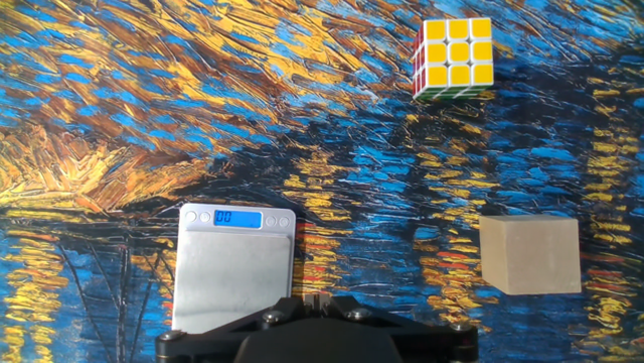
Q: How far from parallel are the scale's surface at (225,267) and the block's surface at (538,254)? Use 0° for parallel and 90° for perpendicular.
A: 5°.
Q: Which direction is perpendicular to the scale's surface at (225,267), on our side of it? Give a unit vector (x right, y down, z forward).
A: (-0.02, -0.06, -1.00)
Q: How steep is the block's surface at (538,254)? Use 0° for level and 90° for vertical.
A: 2°.
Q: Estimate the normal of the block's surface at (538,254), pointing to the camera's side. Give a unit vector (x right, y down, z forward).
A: (0.00, 0.02, -1.00)
